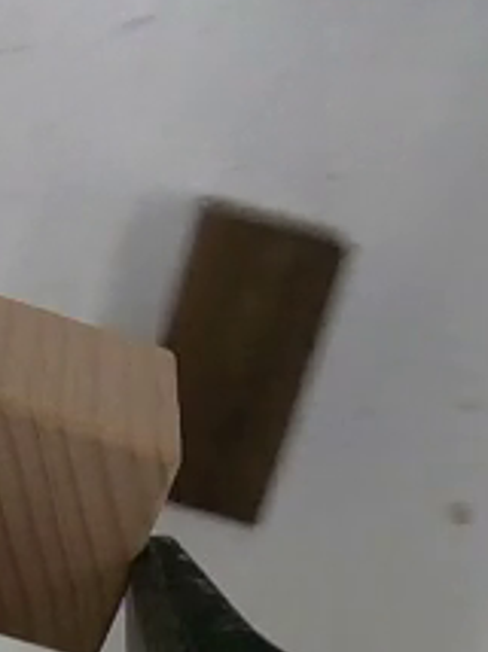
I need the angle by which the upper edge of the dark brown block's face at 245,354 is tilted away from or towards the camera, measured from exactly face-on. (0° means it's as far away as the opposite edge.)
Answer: towards the camera by 11°
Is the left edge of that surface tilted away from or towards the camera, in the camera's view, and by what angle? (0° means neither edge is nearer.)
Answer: towards the camera by 1°
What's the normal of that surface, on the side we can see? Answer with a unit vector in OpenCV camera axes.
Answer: x=0.02, y=0.17, z=-0.98
